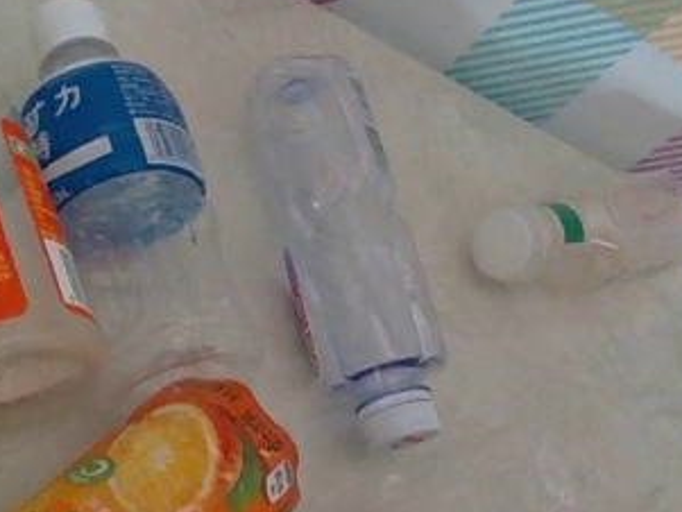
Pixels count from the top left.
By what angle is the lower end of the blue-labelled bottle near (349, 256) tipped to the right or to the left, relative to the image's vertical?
15° to the right

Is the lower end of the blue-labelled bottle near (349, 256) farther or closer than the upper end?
closer

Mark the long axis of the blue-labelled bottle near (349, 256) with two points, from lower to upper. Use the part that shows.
(399, 446) and (294, 53)

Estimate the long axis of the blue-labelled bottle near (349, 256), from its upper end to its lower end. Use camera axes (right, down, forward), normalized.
(0.25, 0.90, -0.35)

